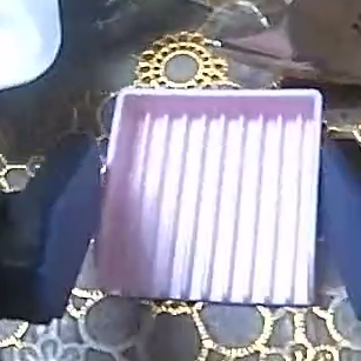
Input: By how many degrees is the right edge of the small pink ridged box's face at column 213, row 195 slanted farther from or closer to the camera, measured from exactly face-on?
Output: 8° closer.
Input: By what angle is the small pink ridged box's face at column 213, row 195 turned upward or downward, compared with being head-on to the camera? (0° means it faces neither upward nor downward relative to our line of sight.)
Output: 19° up.
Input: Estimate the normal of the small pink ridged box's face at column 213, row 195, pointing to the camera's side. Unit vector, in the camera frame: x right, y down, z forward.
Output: (-0.16, -0.34, -0.93)
